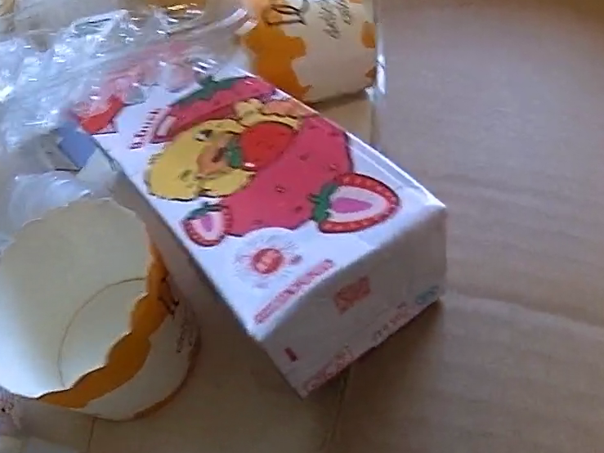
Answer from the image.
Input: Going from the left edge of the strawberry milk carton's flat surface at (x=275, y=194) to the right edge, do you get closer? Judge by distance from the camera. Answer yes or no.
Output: yes
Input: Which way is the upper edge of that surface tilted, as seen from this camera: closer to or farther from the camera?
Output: farther
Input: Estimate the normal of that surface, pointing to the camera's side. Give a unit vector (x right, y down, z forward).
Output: (-0.24, -0.60, -0.76)
